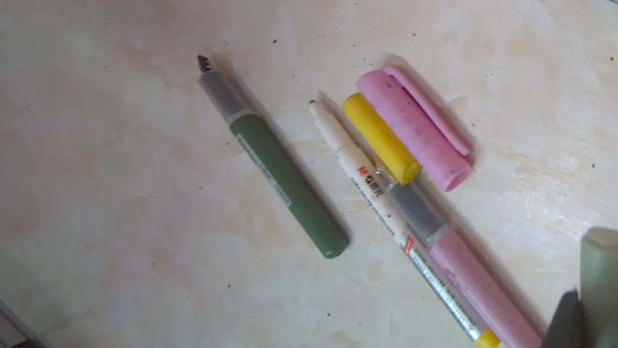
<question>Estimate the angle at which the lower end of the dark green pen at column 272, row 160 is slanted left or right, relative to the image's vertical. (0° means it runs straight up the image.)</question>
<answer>36° right.</answer>
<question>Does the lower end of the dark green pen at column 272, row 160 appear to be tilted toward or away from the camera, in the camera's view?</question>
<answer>Toward the camera.</answer>
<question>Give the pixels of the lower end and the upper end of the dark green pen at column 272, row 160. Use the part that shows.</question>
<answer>column 340, row 253 and column 197, row 56</answer>
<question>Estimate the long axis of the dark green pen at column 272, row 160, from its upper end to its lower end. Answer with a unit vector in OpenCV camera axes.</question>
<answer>[0.52, 0.76, -0.39]</answer>
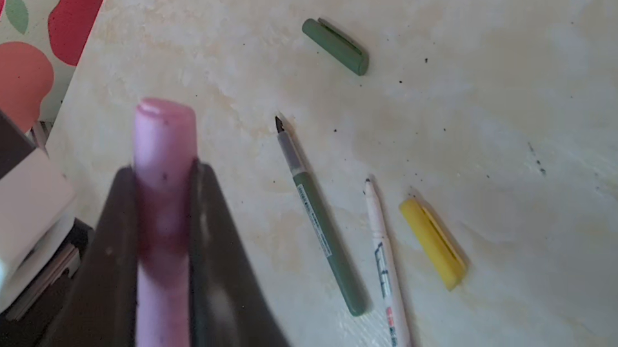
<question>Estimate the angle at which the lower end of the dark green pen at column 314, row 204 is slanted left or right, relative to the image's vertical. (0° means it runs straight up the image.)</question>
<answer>23° right.</answer>
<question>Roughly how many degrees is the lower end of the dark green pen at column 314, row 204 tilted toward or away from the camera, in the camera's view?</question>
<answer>14° toward the camera.</answer>
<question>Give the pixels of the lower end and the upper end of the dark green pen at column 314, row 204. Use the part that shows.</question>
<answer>column 362, row 315 and column 276, row 115</answer>
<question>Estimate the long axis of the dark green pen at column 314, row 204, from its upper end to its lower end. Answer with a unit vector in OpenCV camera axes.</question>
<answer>[0.38, 0.88, -0.29]</answer>
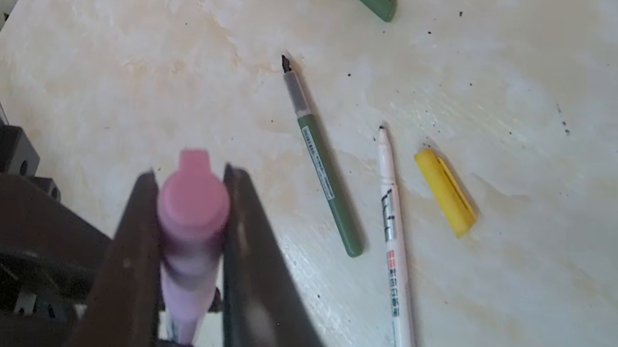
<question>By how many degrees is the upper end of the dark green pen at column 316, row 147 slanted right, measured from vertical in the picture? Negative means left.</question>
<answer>-20</answer>
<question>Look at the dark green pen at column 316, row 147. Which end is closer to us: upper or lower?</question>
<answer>The lower end.</answer>
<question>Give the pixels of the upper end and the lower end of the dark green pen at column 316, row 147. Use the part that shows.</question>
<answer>column 282, row 55 and column 356, row 256</answer>
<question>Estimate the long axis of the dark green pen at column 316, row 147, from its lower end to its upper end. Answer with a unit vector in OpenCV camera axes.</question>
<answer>[-0.33, -0.94, 0.12]</answer>
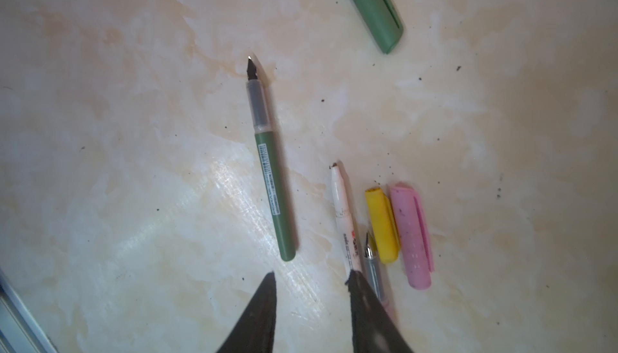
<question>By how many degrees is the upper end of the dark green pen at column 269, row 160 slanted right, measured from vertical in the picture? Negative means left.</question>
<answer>-11</answer>
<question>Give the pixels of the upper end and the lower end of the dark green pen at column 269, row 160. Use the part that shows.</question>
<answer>column 248, row 56 and column 289, row 260</answer>
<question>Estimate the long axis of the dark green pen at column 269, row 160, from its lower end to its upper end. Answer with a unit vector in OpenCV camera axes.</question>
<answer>[-0.20, -0.97, -0.12]</answer>
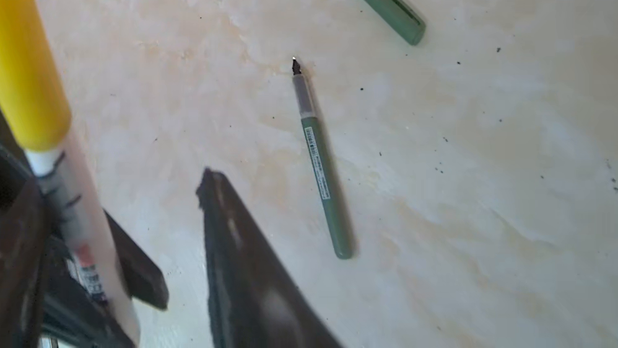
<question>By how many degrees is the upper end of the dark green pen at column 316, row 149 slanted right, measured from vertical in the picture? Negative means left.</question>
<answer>-15</answer>
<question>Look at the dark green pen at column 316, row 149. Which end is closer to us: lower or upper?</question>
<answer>The lower end.</answer>
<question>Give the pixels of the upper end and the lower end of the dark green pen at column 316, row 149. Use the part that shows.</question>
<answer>column 292, row 57 and column 345, row 258</answer>
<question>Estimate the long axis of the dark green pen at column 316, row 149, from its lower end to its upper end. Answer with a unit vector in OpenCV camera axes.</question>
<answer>[-0.17, -0.97, 0.20]</answer>
